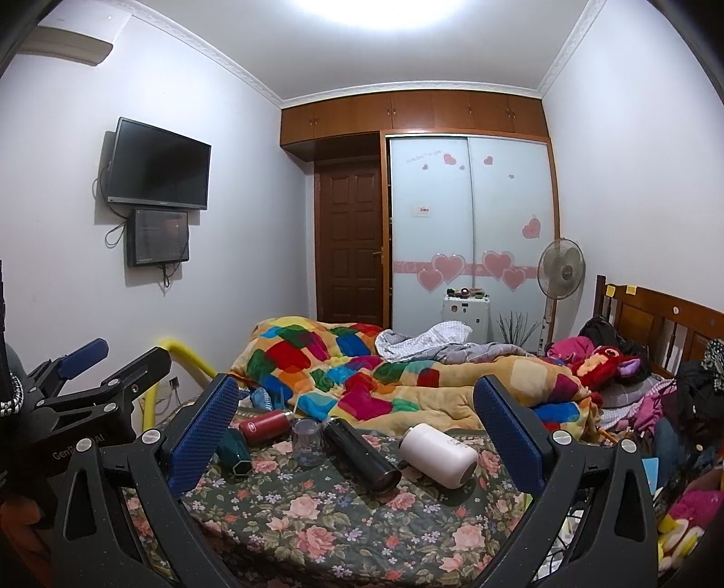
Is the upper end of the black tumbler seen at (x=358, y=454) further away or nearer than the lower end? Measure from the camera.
Further away.
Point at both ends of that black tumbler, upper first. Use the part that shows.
(x=327, y=418) and (x=391, y=489)
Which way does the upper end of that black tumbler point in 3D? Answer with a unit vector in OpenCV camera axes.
[-0.53, -0.19, 0.83]
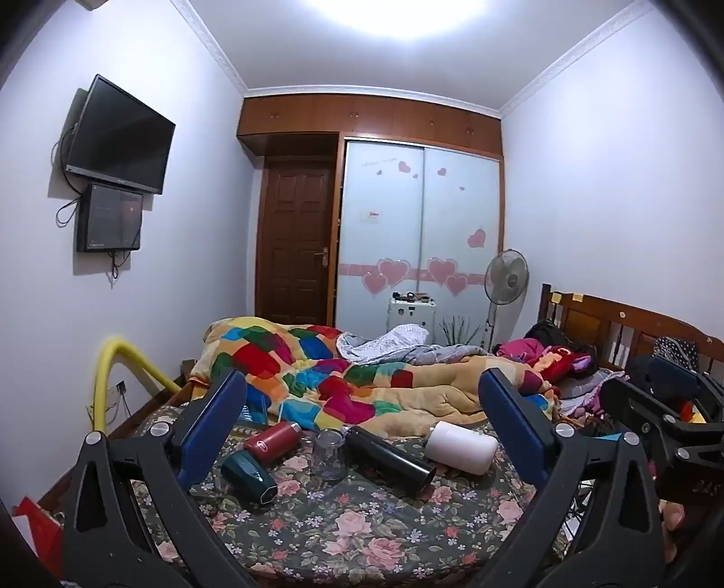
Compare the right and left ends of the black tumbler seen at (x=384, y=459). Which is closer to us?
Right.
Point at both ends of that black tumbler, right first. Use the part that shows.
(x=429, y=485) and (x=340, y=429)
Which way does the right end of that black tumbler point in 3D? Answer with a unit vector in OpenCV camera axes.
[0.72, 0.22, -0.66]
